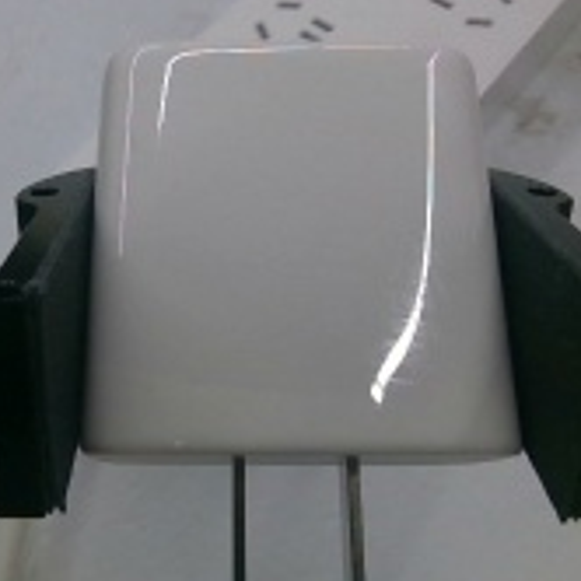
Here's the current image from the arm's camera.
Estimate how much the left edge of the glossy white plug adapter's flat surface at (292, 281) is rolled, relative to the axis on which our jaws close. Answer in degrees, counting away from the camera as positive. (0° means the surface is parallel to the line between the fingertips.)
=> 6
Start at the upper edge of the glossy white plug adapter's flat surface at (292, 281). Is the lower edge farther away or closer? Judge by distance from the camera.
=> Closer
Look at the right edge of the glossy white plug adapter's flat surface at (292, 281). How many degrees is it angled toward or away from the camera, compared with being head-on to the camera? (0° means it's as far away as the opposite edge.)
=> 0°
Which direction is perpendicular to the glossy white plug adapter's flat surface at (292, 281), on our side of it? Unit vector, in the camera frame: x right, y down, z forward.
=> (-0.01, -0.17, -0.98)
